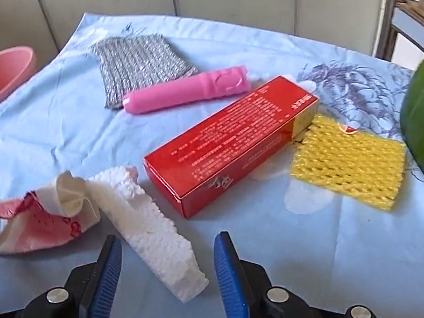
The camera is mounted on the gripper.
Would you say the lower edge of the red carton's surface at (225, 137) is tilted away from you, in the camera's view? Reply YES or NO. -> NO
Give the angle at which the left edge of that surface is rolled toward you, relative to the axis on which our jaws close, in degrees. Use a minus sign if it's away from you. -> -9
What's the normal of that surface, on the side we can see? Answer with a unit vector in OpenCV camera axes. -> [-0.02, -0.63, -0.77]
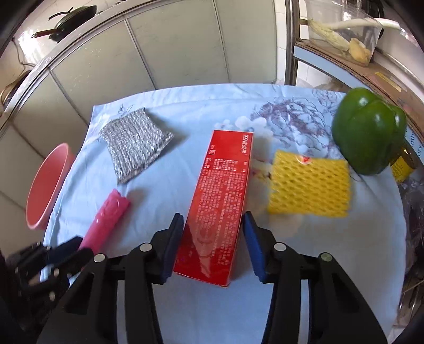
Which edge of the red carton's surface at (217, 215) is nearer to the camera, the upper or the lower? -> lower
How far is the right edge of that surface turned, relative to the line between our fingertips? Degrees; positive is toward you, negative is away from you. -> 10
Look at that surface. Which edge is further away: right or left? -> left
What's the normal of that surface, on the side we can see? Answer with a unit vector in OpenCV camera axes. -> [-0.18, -0.52, -0.84]
